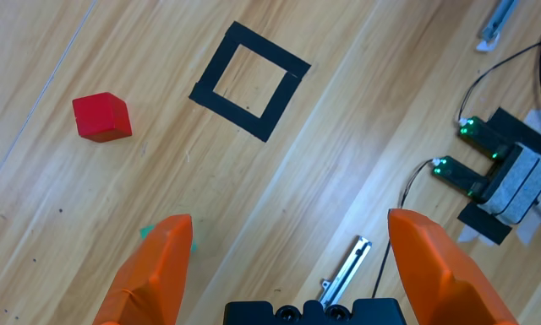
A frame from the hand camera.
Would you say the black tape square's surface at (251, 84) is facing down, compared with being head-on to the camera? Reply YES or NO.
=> NO
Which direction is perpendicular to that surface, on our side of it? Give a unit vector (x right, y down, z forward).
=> x=-0.03, y=-0.12, z=-0.99
